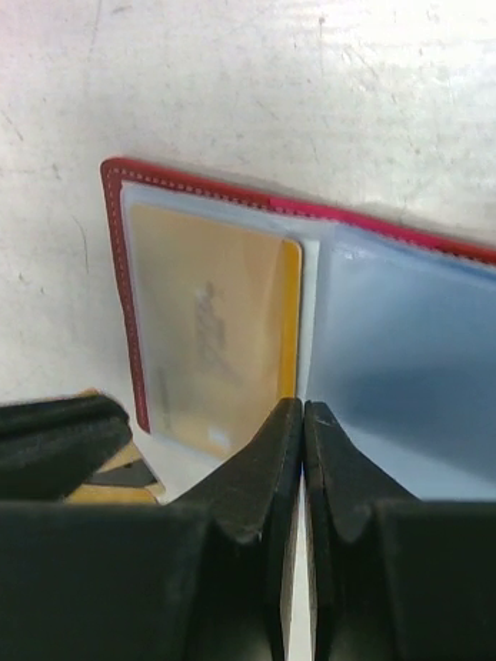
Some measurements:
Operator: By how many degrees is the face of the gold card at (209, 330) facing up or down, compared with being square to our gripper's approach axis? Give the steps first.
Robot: Normal (right, down, forward): [-0.55, 0.42, -0.72]
Fingers: [0.07, -0.75, 0.66]
Result: 20 degrees up
